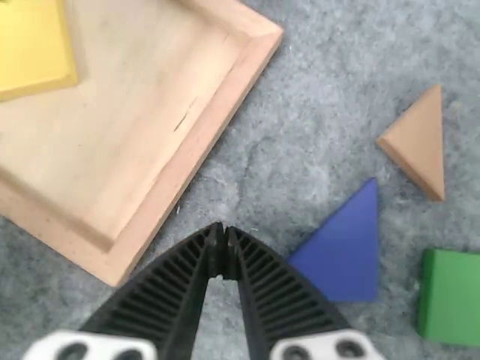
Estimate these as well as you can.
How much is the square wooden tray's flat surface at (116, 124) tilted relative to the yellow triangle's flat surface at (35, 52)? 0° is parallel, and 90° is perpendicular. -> 1°
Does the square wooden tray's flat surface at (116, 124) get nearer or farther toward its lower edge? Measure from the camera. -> Nearer
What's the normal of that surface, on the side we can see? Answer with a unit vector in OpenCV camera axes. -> [-0.01, -0.07, -1.00]
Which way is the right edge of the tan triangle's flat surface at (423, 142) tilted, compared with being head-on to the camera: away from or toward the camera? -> Away
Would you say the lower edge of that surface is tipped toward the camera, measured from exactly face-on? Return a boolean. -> True
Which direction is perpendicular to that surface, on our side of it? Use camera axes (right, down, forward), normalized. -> [0.08, -0.10, -0.99]
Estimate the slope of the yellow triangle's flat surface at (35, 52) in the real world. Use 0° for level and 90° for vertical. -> 2°
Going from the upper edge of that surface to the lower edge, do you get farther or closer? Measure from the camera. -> Closer
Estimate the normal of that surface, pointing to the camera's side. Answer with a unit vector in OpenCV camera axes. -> [-0.01, -0.09, -1.00]
